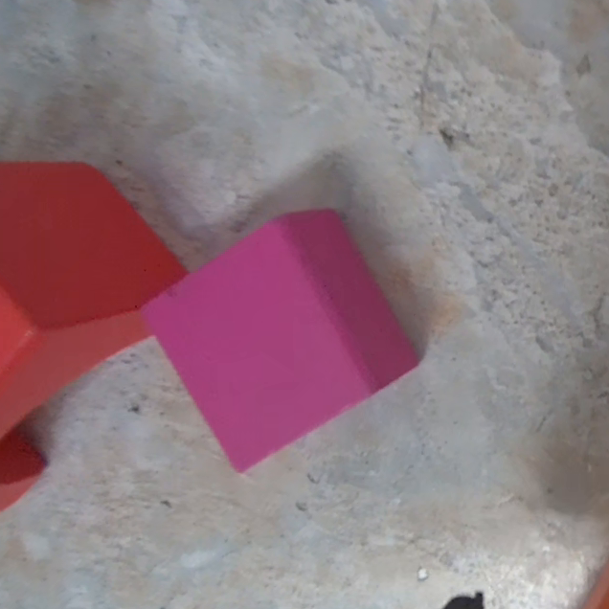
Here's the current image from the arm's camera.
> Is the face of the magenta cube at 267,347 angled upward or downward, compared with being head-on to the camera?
Down.
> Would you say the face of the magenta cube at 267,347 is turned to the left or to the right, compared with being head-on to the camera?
Left.
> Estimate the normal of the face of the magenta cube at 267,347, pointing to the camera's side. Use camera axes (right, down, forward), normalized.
[-0.56, 0.19, -0.80]
